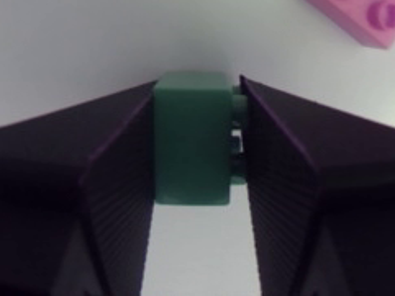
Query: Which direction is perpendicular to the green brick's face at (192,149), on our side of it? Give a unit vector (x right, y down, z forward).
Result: (-0.03, 0.40, -0.91)
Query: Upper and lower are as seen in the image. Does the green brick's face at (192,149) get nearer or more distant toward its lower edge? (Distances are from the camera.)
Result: more distant
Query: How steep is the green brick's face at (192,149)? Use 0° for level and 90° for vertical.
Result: 5 degrees
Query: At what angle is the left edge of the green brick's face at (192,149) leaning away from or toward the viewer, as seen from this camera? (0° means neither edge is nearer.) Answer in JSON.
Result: {"direction": "away", "degrees": 3}
